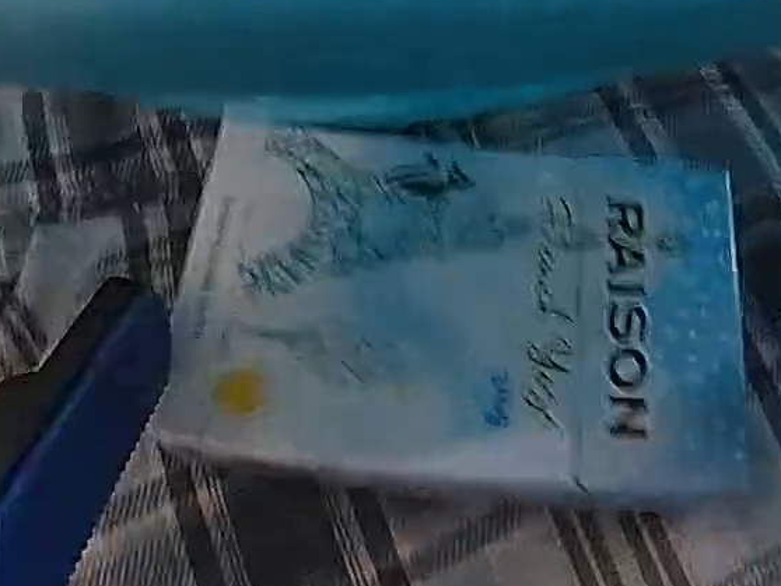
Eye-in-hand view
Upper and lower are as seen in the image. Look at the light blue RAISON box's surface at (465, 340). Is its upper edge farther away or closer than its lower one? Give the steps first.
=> Normal (right, down, forward): [-0.01, -0.38, -0.93]
Result: farther away
